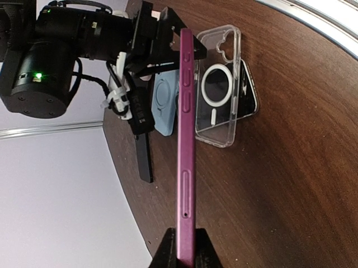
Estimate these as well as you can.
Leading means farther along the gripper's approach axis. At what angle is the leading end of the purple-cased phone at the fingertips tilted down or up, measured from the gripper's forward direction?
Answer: 49 degrees up
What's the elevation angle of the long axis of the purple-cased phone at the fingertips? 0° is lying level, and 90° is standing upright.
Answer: 16 degrees
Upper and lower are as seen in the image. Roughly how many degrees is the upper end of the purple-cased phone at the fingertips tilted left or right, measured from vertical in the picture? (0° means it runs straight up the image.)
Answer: 0 degrees
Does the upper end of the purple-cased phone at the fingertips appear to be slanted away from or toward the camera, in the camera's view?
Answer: Away
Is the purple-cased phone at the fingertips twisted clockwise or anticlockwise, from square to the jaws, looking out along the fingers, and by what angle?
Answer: 0 degrees
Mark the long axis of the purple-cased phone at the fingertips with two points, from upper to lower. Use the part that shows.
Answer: <186, 28> and <185, 267>
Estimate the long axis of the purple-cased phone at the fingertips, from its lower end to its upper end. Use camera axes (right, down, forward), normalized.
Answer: x=0.02, y=-0.95, z=0.32
